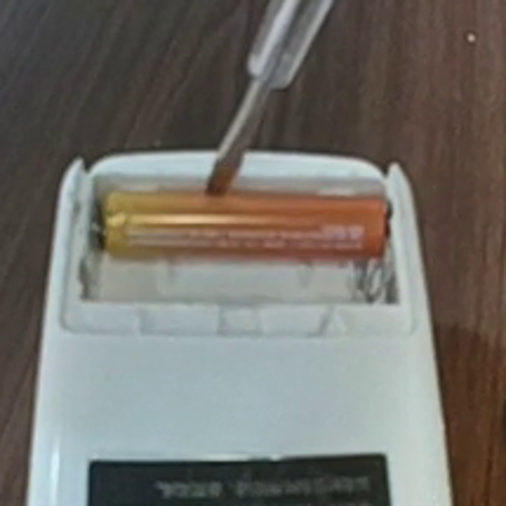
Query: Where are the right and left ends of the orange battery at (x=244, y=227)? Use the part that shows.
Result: (x=387, y=231) and (x=101, y=223)
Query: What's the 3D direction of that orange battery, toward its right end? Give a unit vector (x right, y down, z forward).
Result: x=1.00, y=0.03, z=0.06
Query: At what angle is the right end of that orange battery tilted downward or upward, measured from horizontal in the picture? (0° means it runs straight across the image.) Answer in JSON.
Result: {"direction": "down", "degrees": 2}
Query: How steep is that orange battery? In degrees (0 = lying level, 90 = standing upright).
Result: 28°
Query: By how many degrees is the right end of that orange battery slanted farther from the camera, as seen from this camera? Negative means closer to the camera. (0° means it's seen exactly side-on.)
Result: 3
